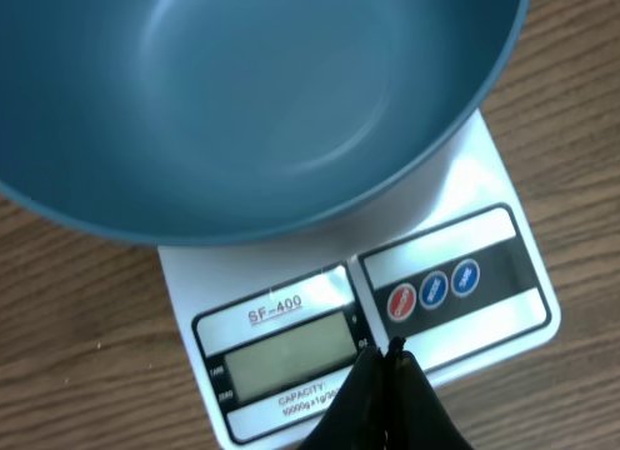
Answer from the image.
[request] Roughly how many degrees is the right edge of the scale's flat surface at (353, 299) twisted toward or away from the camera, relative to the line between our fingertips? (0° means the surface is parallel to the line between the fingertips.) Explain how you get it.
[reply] Normal (right, down, forward): x=-0.16, y=-0.09, z=-0.98
Line between the fingertips: x=0.98, y=0.01, z=-0.20
Result: Away by 2 degrees
